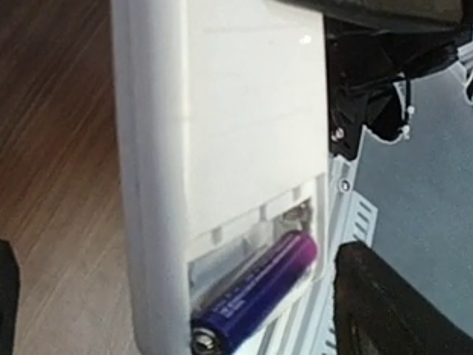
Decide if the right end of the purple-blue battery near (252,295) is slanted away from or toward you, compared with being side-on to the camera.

Away.

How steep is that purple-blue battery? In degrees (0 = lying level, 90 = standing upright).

8°.

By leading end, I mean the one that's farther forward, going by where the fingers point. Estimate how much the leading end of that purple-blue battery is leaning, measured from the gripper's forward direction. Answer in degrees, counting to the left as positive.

-41

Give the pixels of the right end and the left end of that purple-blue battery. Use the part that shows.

(311,237) and (191,350)

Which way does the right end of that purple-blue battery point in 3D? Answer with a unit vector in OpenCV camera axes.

(0.55, -0.36, 0.75)

